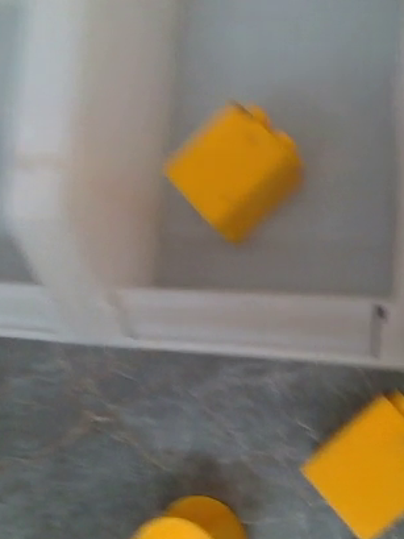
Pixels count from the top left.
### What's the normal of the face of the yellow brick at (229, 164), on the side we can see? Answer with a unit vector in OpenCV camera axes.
[-0.29, -0.15, -0.95]

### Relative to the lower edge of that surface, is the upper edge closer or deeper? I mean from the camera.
Deeper.

